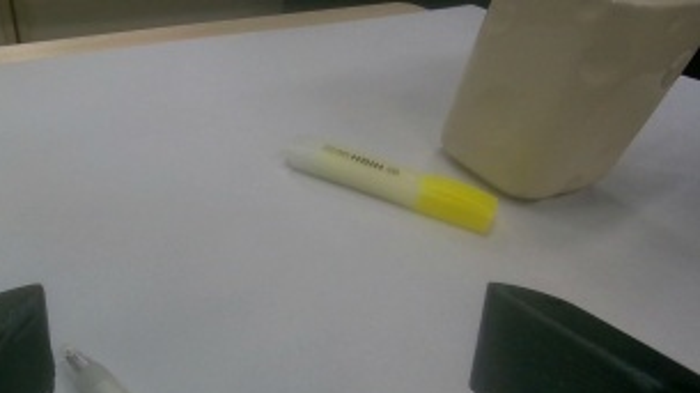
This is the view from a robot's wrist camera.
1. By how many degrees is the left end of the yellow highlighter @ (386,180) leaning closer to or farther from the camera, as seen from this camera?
Farther by 4 degrees
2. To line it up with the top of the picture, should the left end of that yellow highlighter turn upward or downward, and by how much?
Turn it down by 19 degrees
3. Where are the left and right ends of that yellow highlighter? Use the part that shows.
(286,147) and (495,217)
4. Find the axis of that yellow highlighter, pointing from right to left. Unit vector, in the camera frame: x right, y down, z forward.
[-0.93, -0.35, 0.11]
